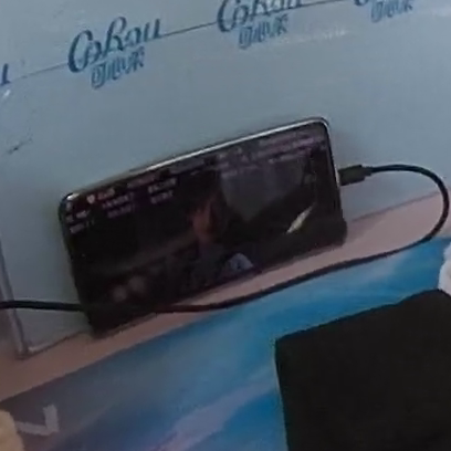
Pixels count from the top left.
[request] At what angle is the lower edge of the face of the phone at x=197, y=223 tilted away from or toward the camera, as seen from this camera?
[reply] 0°
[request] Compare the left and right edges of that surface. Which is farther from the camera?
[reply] the right edge
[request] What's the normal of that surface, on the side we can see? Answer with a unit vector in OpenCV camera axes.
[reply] [0.25, 0.01, -0.97]
